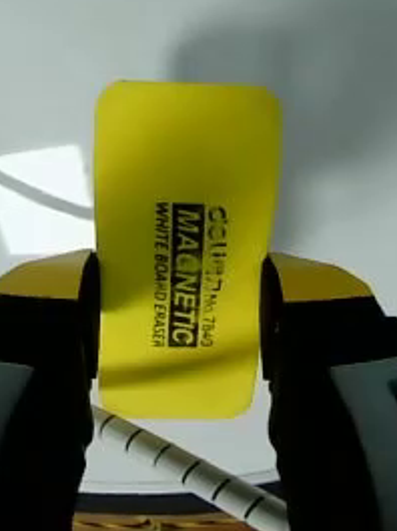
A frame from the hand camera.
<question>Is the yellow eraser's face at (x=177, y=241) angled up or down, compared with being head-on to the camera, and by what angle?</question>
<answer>20 deg down.</answer>
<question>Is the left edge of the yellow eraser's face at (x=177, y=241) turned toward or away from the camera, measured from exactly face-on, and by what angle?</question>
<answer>0 deg.</answer>
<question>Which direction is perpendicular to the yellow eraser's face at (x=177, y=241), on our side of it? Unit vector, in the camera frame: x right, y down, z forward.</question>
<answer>x=0.05, y=0.40, z=-0.92</answer>
